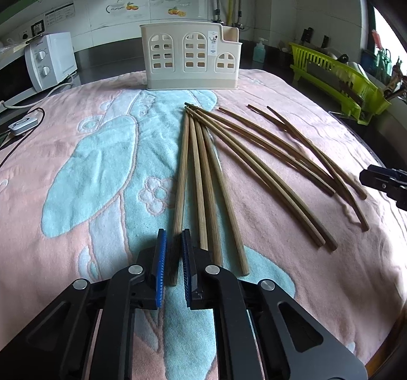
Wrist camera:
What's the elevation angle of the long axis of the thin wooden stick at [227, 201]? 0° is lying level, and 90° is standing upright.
0 degrees.
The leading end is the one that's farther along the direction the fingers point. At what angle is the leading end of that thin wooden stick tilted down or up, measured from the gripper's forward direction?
Up by 36 degrees.
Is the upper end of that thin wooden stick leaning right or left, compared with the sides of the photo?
Left.
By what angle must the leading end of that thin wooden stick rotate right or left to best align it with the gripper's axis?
Turn it right by 5 degrees.
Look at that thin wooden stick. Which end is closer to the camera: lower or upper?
The lower end.
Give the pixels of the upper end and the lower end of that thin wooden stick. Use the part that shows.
[202, 127] and [246, 275]
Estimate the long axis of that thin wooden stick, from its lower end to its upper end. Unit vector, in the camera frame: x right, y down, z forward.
x=-0.18, y=-0.78, z=0.60
